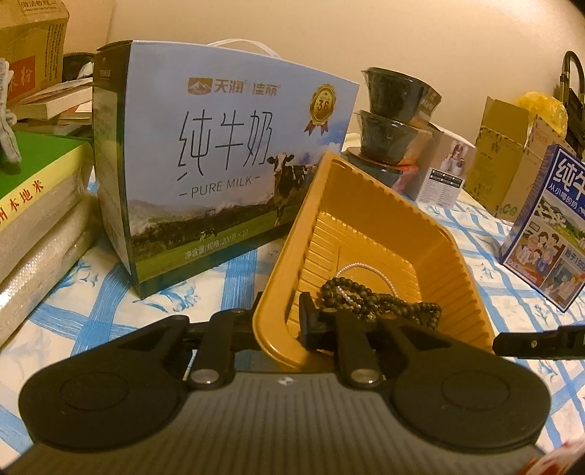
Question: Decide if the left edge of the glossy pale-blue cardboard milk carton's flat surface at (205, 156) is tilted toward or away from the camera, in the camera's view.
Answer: toward

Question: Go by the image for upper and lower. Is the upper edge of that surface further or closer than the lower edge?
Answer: closer

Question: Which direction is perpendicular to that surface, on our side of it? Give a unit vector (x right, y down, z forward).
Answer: x=0.73, y=0.51, z=-0.45

